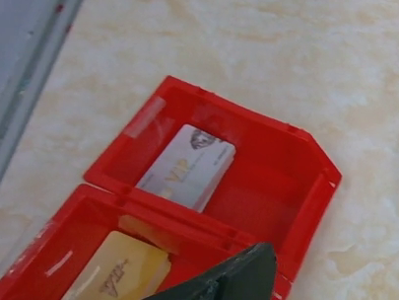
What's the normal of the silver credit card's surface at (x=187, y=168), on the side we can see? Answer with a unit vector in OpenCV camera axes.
(-0.11, -0.51, -0.85)
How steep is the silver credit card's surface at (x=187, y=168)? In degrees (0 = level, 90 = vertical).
2°
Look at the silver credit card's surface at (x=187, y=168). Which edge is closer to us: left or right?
right
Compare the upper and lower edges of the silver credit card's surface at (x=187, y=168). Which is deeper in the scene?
upper
